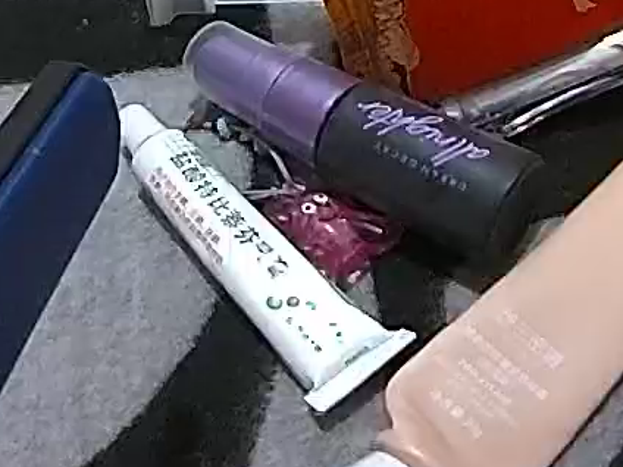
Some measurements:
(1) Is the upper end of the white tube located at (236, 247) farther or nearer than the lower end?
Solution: Farther.
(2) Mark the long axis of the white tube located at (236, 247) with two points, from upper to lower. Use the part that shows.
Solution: (115, 99) and (367, 385)
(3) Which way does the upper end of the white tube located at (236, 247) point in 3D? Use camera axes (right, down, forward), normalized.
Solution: [-0.63, -0.67, 0.38]
